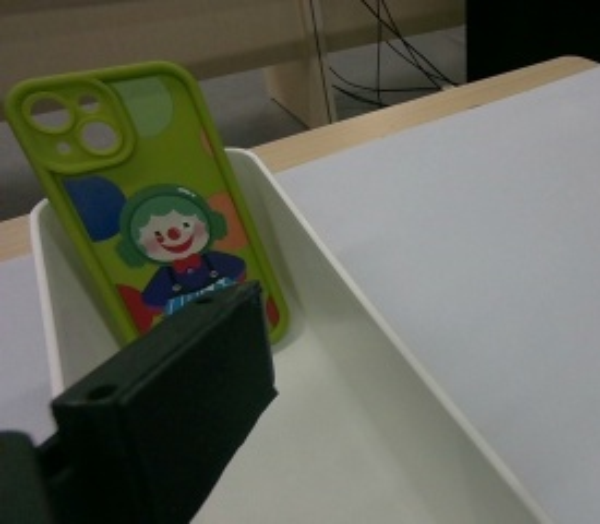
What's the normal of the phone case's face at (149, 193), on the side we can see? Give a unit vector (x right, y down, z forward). (0.25, 0.11, -0.96)
